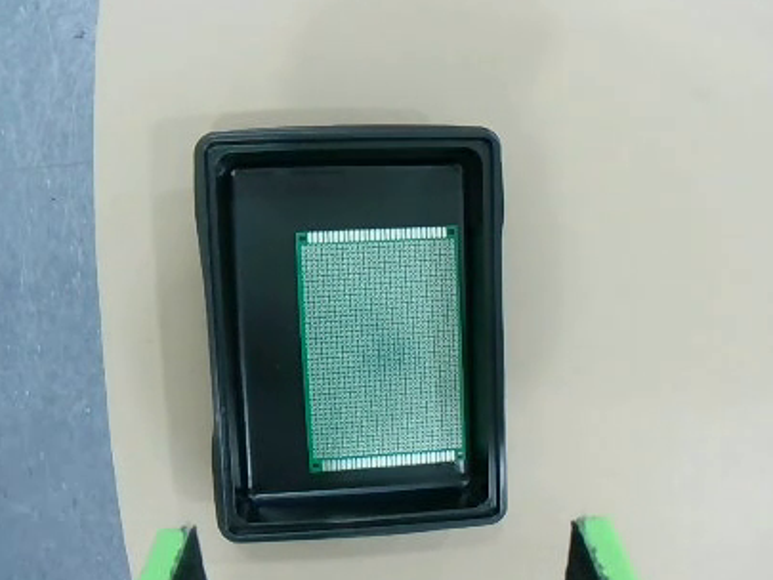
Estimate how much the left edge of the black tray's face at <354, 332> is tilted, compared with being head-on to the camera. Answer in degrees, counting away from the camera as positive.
-4

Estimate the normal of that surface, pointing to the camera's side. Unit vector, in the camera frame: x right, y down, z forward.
[0.12, 0.04, -0.99]

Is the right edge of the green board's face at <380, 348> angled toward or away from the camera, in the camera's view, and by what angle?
6 degrees away

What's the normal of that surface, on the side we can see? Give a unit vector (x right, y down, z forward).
[0.12, 0.04, -0.99]

